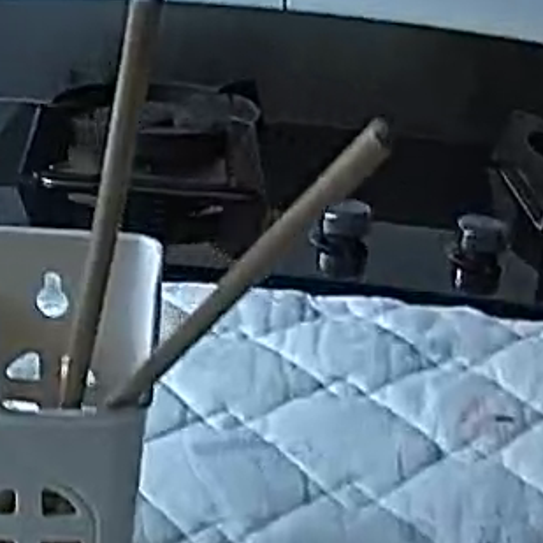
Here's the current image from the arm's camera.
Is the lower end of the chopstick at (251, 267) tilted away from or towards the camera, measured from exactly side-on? away
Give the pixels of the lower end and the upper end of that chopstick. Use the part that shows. (111, 409) and (388, 125)
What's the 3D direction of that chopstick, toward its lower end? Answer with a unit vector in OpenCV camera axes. x=-0.63, y=0.63, z=0.45
